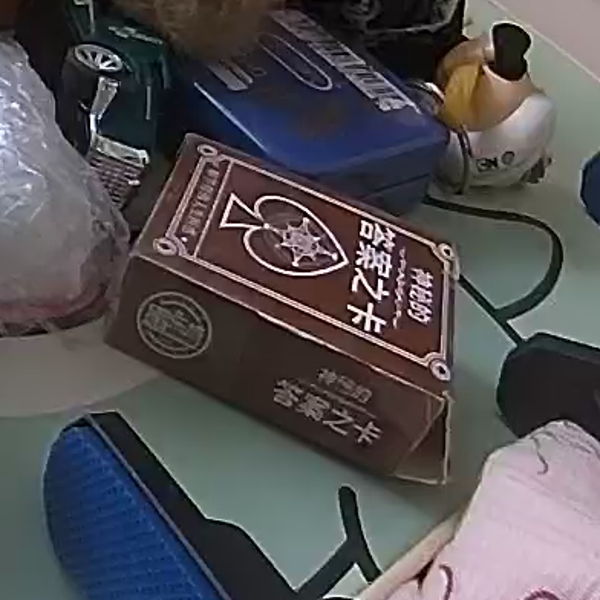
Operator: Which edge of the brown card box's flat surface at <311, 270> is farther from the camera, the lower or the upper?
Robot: upper
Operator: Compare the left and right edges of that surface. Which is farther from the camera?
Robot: right
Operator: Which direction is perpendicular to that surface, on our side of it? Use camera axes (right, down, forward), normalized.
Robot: x=0.38, y=-0.70, z=-0.60
